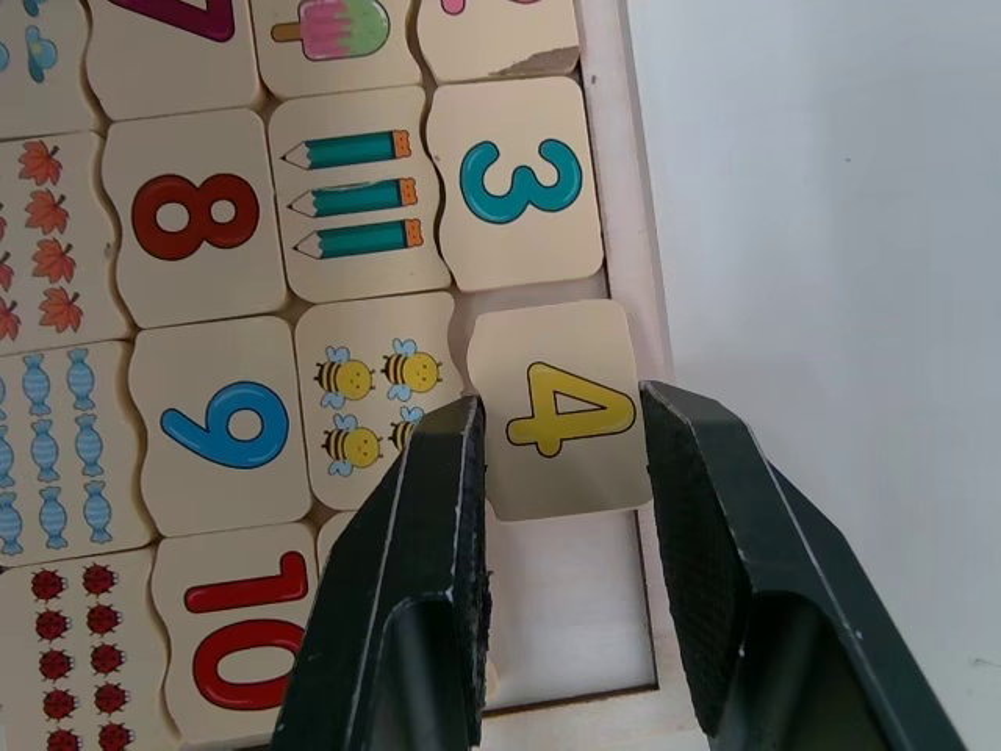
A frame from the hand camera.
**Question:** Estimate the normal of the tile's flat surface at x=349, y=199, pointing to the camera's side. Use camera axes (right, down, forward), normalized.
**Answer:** [0.06, 0.02, -1.00]

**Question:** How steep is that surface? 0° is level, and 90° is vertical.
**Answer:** 1 degree

